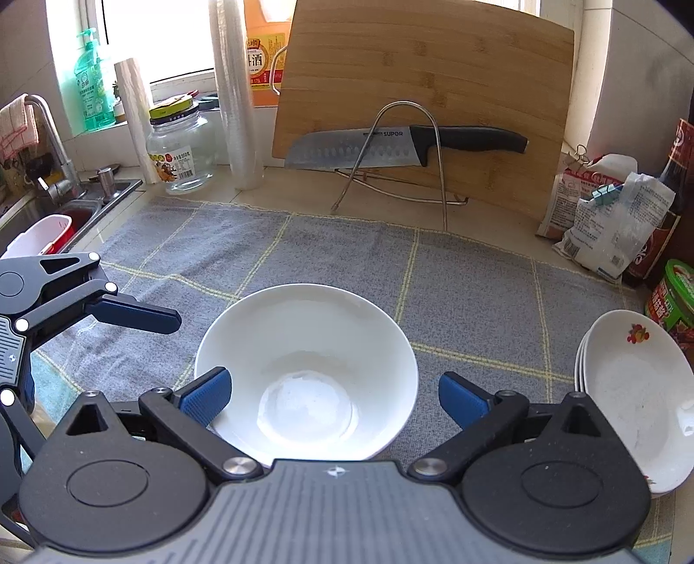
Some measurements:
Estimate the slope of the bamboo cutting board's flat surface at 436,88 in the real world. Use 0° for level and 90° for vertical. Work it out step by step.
Normal (right, down, forward): (-0.35, 0.34, -0.88)
Up: (0.00, -0.71, -0.71)
Result: 68°.
